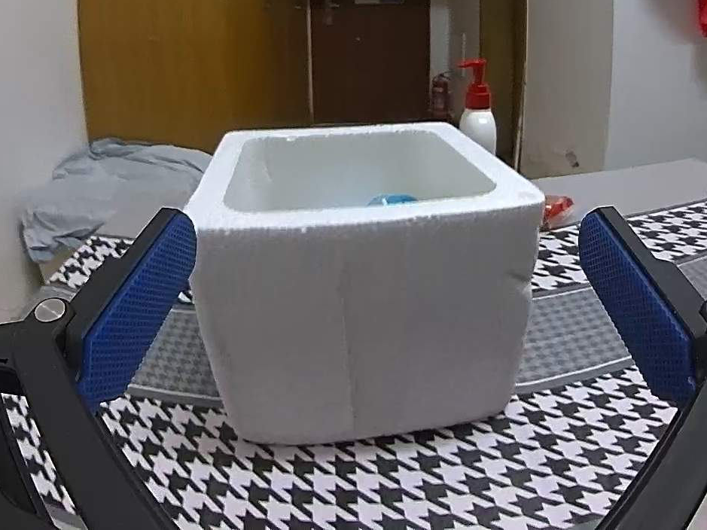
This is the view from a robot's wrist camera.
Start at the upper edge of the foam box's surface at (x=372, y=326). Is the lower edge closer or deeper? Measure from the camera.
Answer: deeper
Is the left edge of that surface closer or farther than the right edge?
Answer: closer
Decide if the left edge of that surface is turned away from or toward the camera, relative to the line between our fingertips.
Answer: toward
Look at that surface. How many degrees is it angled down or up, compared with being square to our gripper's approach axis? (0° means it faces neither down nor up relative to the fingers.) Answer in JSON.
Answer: {"direction": "up", "degrees": 8}
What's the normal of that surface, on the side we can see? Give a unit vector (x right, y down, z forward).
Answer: [0.13, 0.51, -0.85]
